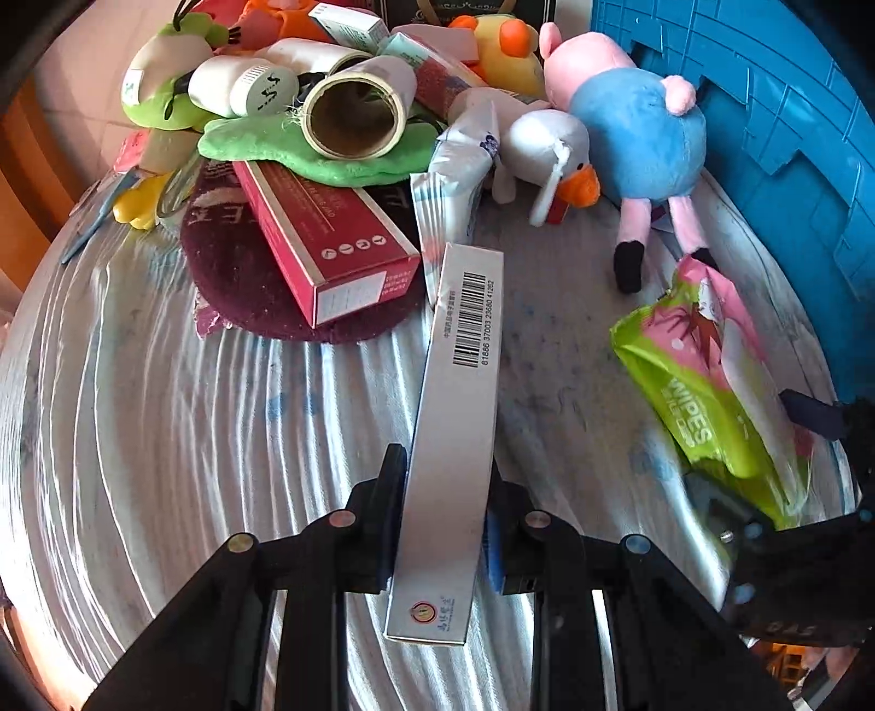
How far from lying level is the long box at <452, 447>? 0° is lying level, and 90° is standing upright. 1°
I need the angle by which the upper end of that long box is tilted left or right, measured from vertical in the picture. 7° right
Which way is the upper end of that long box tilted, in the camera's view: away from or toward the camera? away
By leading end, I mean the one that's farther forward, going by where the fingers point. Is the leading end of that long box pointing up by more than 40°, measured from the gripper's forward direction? yes
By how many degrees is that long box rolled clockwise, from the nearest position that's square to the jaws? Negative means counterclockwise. 10
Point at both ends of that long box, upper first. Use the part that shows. <473, 246> and <424, 644>
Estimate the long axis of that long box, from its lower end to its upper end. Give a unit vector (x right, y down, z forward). [0.13, -0.89, 0.44]
